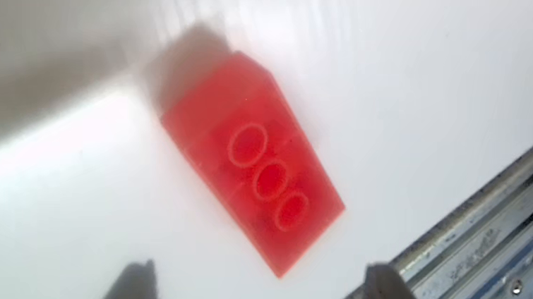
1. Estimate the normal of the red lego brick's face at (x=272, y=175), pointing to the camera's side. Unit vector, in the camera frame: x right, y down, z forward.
x=0.47, y=0.44, z=-0.77
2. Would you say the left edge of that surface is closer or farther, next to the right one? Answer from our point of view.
closer
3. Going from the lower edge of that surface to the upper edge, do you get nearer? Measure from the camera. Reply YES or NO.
YES
